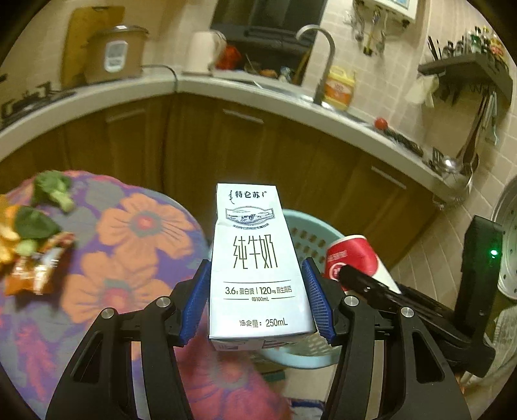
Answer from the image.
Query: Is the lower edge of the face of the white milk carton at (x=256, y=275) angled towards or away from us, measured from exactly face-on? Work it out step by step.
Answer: Normal (right, down, forward): (0.10, -0.76, -0.64)
Result: Towards.
